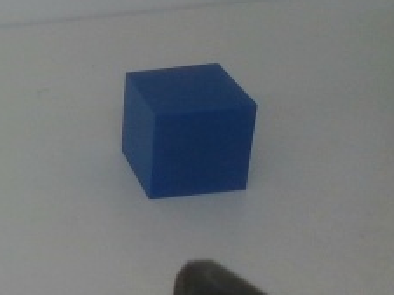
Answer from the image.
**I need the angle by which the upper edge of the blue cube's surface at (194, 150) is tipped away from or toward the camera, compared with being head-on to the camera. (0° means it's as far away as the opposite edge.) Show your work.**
Normal (right, down, forward): (0.34, 0.57, -0.75)
Result: 37 deg toward the camera

